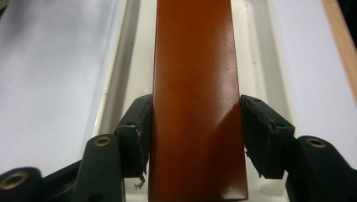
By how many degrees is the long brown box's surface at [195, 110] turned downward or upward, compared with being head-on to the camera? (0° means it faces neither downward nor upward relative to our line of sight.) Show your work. Normal (right, down, forward): (0.03, -0.27, -0.96)
Result: 12 degrees up
